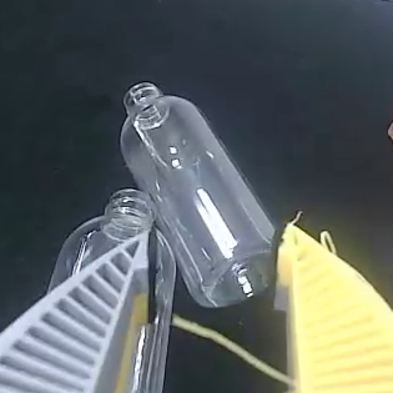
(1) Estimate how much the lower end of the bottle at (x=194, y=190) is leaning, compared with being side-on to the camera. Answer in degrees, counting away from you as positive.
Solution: -31
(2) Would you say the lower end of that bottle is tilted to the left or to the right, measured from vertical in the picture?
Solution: to the right
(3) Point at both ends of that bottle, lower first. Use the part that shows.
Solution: (x=251, y=296) and (x=136, y=85)
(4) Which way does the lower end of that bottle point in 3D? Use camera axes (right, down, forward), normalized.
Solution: x=0.42, y=0.77, z=-0.49
